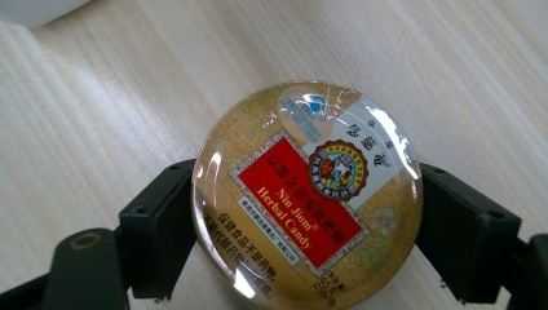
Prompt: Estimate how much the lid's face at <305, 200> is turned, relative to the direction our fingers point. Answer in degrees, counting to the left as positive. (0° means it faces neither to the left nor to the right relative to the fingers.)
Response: -2

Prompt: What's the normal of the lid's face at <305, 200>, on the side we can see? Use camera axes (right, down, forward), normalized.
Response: [0.04, -0.03, -1.00]

